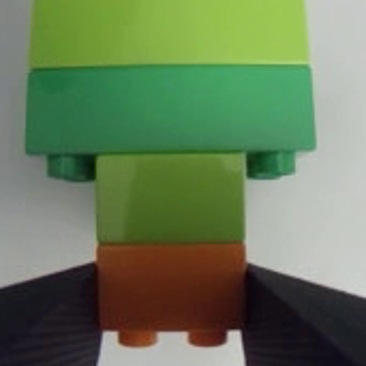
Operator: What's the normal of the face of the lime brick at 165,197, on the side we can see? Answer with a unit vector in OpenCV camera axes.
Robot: [-0.01, -0.03, -1.00]
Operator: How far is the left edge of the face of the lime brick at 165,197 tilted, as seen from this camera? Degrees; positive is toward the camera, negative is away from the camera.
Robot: -3
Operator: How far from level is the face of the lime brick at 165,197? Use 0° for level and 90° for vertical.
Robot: 5 deg.
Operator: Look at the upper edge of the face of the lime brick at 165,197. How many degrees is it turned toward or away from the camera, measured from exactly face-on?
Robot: 0 deg.
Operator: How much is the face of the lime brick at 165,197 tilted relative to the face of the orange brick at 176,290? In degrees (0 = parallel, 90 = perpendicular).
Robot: 4 deg.
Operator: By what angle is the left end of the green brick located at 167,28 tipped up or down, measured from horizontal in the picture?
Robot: Down by 2 deg.
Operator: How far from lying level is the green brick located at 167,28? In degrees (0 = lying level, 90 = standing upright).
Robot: 3 deg.
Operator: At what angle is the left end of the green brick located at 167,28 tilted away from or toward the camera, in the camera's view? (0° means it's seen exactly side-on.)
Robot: Away from the camera by 1 deg.
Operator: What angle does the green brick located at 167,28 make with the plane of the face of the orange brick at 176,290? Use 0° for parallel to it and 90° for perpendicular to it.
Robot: 1 deg.
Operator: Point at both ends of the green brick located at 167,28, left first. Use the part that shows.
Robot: 29,37 and 307,26
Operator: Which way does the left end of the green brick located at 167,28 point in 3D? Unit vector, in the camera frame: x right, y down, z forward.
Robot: [-1.00, 0.04, 0.00]
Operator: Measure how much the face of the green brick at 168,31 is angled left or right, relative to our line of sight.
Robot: Left by 2 deg.
